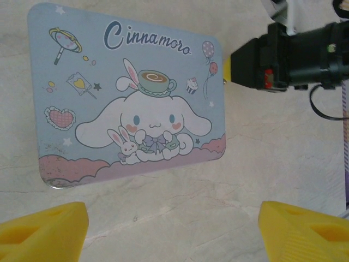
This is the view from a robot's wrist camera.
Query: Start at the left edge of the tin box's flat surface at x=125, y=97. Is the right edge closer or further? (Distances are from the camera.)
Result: Further
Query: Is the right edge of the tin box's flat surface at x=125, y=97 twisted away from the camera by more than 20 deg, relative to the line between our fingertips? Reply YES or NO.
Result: YES
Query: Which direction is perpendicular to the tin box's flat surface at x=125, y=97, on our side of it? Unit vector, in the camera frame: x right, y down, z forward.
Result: x=0.54, y=0.02, z=-0.84
